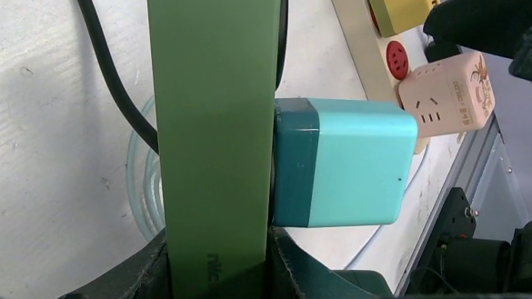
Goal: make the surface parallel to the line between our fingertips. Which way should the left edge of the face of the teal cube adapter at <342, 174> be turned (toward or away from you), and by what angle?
Turn it 2° away from me
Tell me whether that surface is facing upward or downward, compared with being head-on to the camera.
Downward
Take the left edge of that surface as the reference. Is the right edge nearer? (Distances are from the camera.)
No
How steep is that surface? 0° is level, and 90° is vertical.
42°
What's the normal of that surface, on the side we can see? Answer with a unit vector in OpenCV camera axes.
(0.11, 0.30, -0.95)
